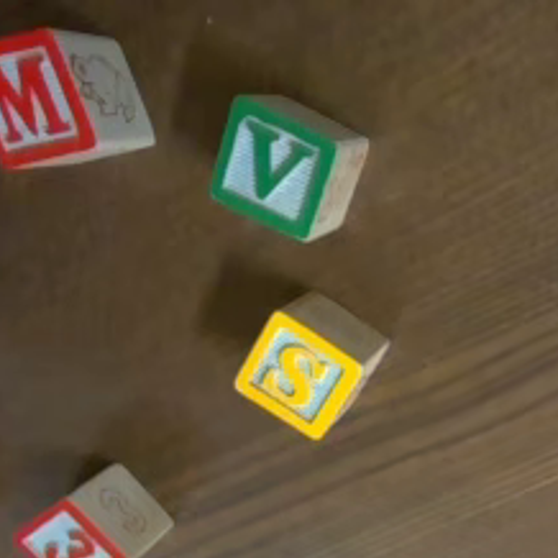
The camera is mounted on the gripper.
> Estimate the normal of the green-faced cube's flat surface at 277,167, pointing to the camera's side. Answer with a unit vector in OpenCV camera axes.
[-0.38, 0.20, -0.90]
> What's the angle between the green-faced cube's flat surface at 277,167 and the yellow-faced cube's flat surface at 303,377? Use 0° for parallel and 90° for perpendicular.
1 degree
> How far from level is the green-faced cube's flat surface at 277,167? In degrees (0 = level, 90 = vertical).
1 degree
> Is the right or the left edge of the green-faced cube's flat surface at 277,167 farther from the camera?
Left
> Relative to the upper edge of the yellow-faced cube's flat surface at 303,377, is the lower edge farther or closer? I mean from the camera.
Farther
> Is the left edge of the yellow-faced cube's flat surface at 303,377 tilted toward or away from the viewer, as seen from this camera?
Away
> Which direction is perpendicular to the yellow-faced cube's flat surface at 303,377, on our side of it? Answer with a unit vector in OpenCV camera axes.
[-0.38, 0.19, -0.90]
